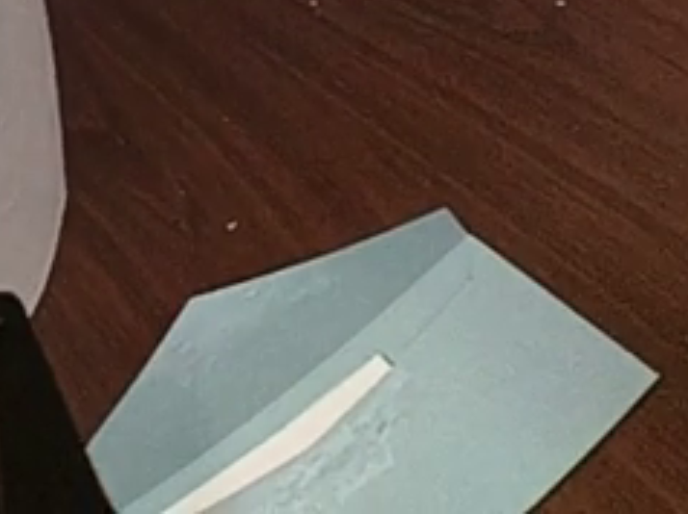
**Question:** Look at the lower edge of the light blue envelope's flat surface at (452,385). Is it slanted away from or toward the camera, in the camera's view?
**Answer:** toward

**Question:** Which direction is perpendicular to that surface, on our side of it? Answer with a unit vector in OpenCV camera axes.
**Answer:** (-0.20, -0.54, -0.82)

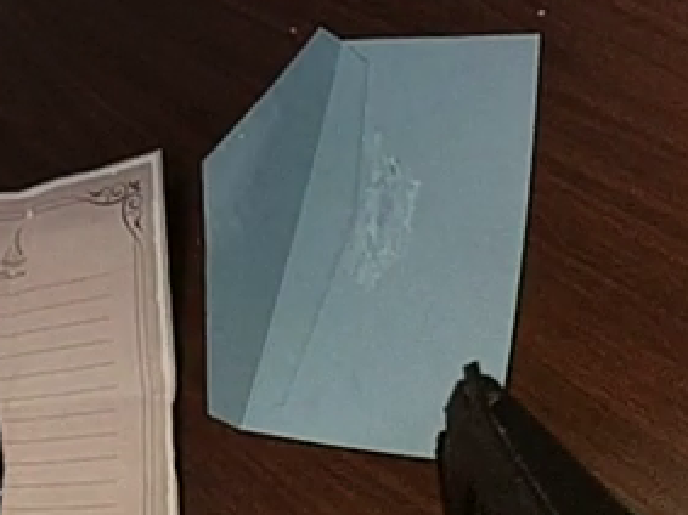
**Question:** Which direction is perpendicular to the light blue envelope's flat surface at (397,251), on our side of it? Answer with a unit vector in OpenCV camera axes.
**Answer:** (-0.26, -0.42, -0.87)

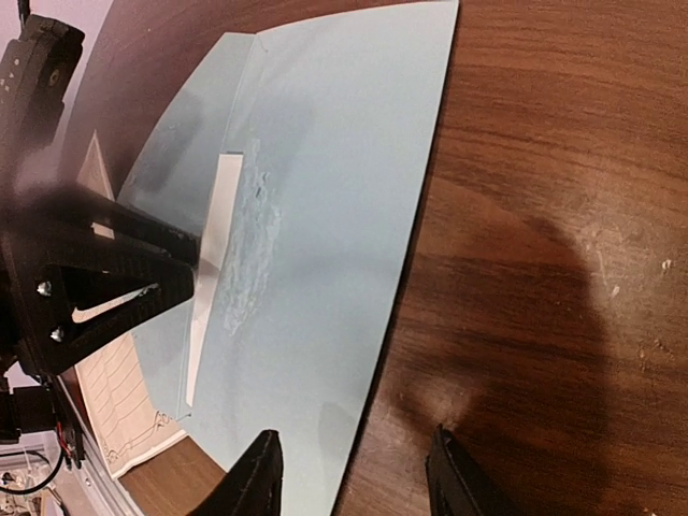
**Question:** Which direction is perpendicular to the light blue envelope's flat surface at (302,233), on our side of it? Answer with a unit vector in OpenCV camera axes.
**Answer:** (-0.54, -0.06, -0.84)

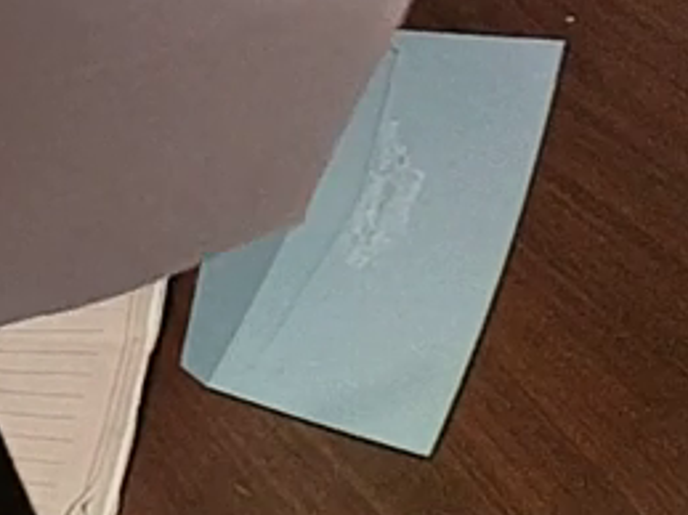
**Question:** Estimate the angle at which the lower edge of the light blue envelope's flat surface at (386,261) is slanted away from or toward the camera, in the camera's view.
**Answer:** 29° toward

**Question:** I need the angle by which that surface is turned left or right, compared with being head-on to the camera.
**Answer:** 11° left

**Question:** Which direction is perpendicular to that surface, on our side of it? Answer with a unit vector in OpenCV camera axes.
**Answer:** (-0.21, -0.49, -0.85)

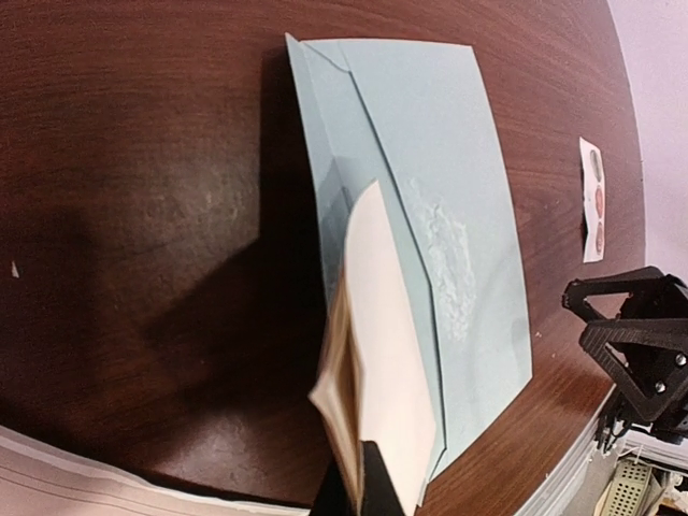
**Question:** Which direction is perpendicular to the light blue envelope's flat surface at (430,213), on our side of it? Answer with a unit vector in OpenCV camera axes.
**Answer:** (0.56, 0.04, -0.83)

